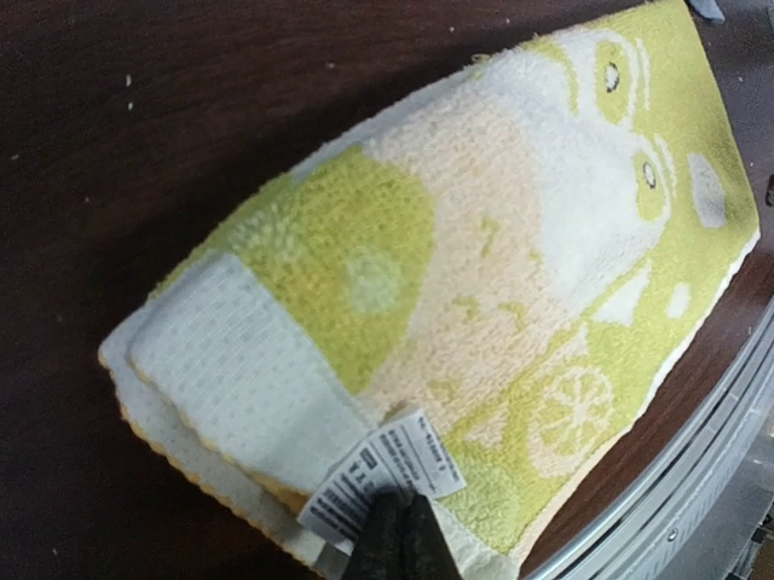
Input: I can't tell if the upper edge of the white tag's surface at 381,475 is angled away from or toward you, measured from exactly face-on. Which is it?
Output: toward
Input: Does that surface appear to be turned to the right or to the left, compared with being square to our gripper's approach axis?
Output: right
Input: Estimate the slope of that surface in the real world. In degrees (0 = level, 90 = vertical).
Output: 6°
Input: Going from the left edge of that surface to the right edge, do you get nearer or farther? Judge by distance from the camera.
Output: farther
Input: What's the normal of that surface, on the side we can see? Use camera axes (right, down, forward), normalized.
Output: x=0.50, y=0.08, z=-0.86
